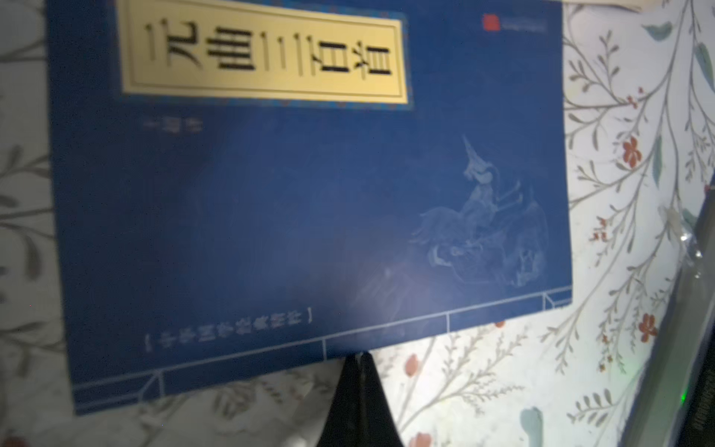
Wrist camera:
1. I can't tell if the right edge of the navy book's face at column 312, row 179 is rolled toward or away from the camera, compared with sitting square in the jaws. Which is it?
away
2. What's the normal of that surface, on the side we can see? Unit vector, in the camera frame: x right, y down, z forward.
[0.29, 0.01, -0.96]
